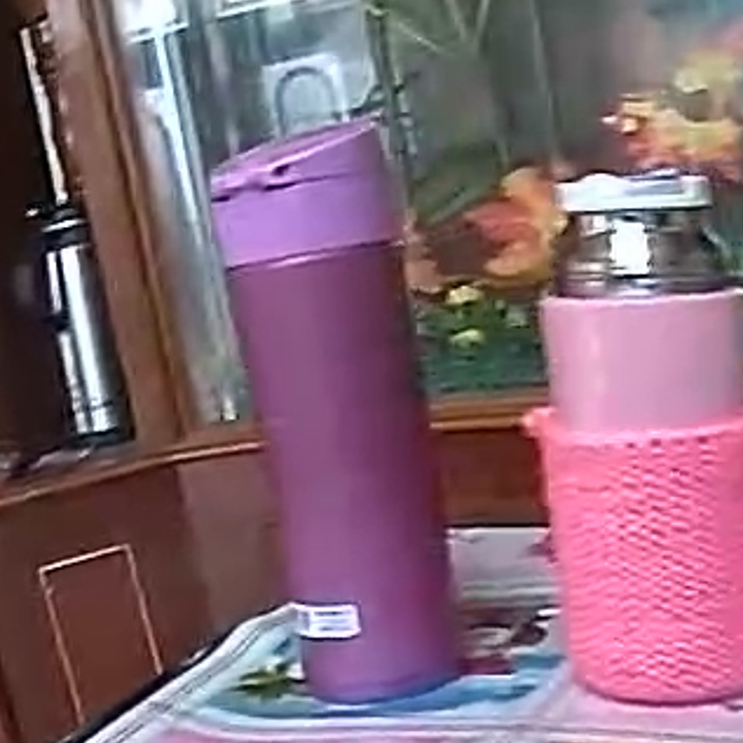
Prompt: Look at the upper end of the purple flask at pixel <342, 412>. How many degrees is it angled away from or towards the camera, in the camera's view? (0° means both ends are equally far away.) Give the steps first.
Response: Ends: upper <298, 128>; lower <385, 702>
Axis, lower to upper (right, down, forward): [-0.14, -0.99, -0.08]
Result: 6 degrees towards

